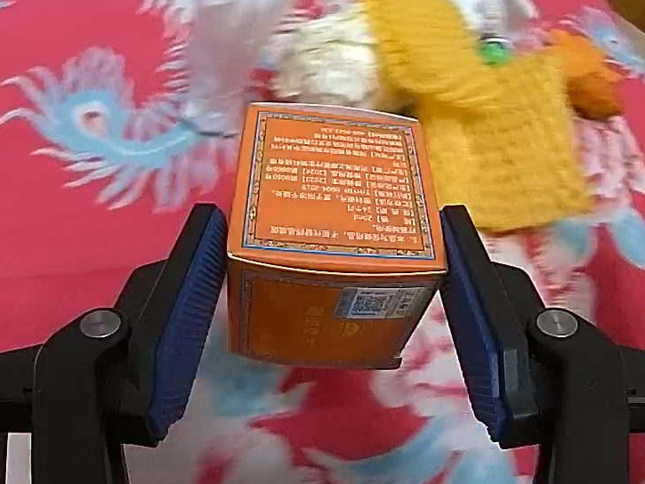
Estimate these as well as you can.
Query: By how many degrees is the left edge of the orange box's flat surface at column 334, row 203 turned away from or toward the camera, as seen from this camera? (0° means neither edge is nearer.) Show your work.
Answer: Normal (right, down, forward): [0.11, -0.54, -0.84]
Result: Toward by 9 degrees.
